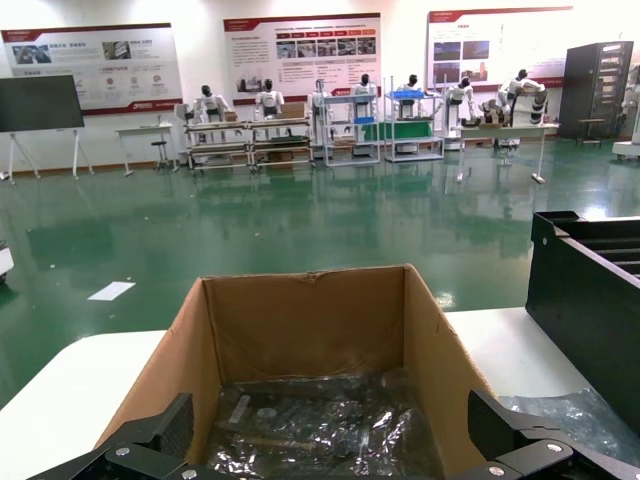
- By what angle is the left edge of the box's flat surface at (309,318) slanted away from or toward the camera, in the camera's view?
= 1° away.
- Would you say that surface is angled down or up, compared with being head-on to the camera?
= Down.
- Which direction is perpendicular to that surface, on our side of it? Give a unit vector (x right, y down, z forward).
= x=0.01, y=0.31, z=-0.95
